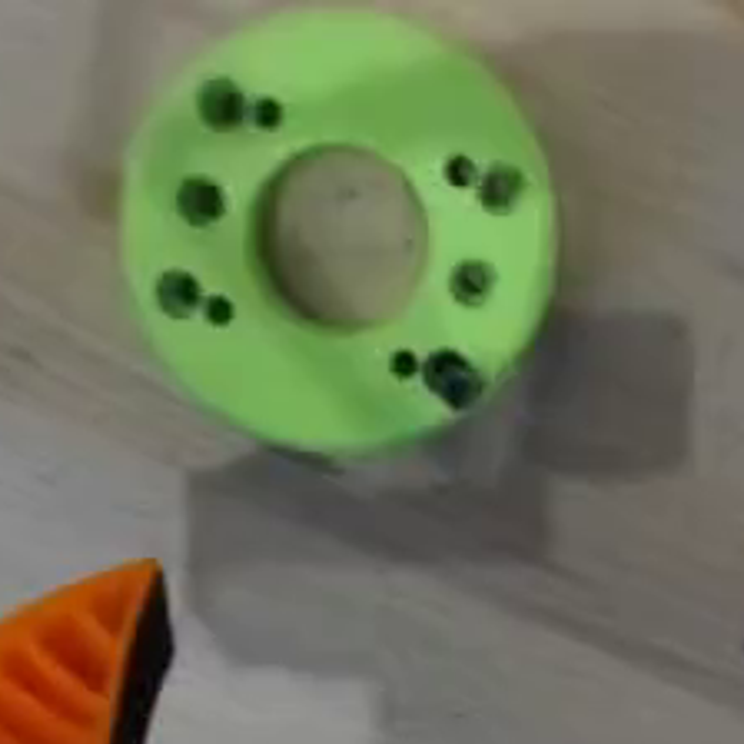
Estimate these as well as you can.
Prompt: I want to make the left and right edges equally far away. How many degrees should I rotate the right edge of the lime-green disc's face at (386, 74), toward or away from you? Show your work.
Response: Normal (right, down, forward): x=-0.08, y=0.10, z=-0.99
Result: turn it 4 degrees away from me

